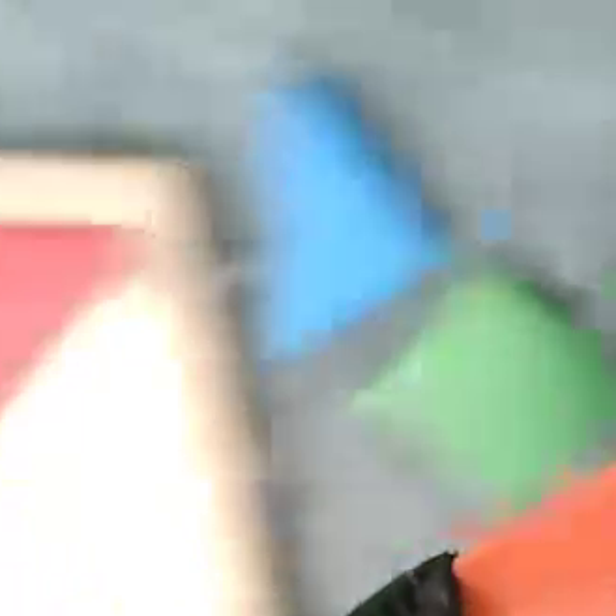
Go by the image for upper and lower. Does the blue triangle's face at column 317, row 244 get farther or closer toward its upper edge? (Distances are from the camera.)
closer
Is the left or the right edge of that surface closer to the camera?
right
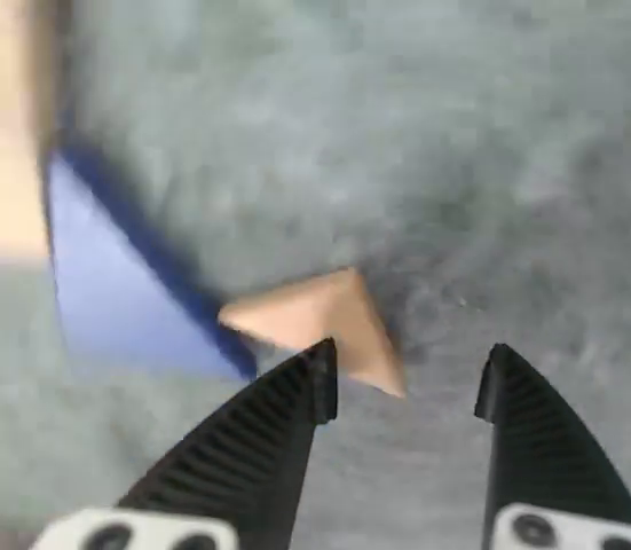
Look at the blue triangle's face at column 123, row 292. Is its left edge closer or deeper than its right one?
deeper
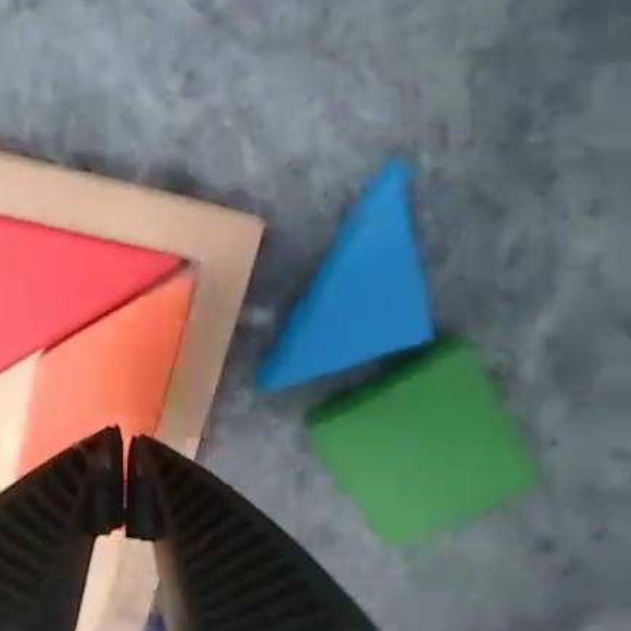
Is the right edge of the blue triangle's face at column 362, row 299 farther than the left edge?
yes
